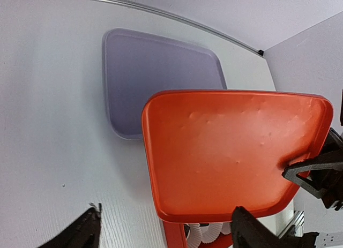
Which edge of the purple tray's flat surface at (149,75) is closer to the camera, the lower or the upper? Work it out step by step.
Normal (right, down, forward): [0.55, -0.22, -0.81]
Result: Lower
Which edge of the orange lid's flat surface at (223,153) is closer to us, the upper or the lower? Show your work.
Normal (right, down, forward): [-0.05, 0.52, -0.85]
Result: Upper
